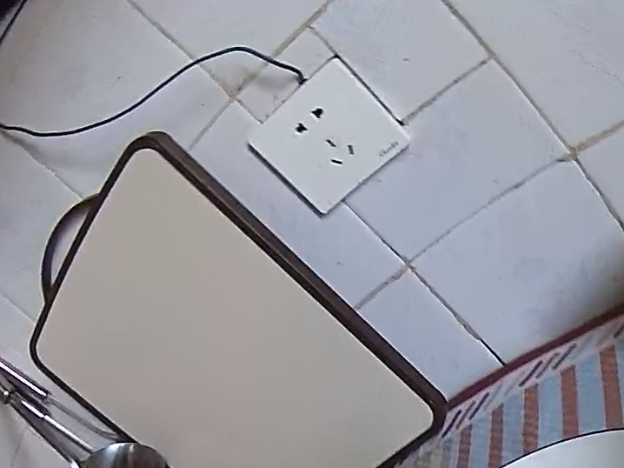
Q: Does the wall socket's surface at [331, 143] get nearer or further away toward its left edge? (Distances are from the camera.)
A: Further away.
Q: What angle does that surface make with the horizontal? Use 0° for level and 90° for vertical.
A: 89 degrees.
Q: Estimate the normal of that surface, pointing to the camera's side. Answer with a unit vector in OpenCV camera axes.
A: (-0.27, 0.39, -0.88)
